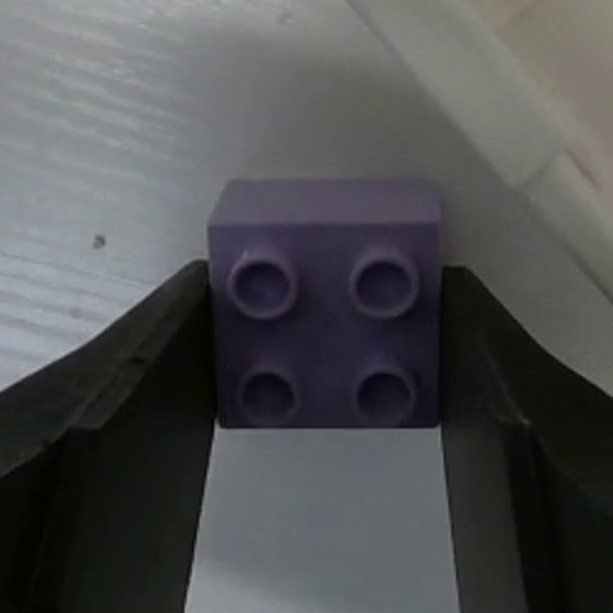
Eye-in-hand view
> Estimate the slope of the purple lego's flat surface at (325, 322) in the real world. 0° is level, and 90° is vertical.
4°
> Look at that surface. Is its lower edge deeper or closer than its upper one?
deeper
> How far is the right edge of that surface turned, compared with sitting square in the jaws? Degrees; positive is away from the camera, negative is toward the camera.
0
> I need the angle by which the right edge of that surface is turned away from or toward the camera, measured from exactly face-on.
toward the camera by 3°
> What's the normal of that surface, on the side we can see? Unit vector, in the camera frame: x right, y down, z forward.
[-0.06, 0.36, -0.93]
